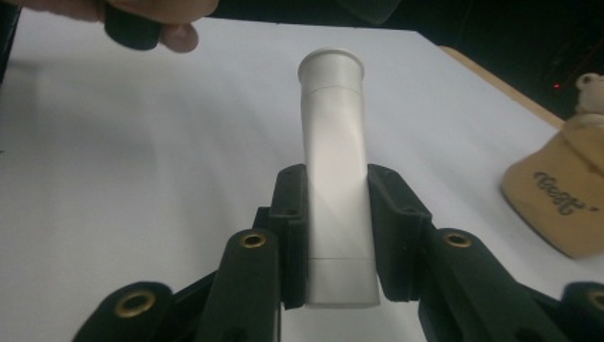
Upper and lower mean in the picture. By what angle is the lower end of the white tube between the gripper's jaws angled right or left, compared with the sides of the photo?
4° right.
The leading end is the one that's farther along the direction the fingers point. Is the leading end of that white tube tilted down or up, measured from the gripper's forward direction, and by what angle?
45° up.
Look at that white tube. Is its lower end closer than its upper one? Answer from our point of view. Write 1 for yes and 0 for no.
1
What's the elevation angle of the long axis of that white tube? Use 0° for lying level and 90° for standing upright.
18°.
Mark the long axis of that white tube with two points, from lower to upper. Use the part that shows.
column 348, row 307 and column 328, row 48
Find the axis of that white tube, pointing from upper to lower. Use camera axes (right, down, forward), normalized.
x=0.02, y=0.89, z=-0.45
